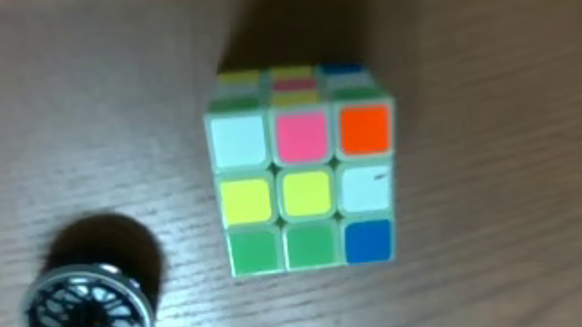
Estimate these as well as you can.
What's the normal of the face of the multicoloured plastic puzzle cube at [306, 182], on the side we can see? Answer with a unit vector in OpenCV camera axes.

[0.07, 0.34, -0.94]

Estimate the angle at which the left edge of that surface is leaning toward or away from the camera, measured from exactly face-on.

toward the camera by 6 degrees

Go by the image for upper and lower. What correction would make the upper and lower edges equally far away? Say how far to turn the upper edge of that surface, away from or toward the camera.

turn it away from the camera by 22 degrees

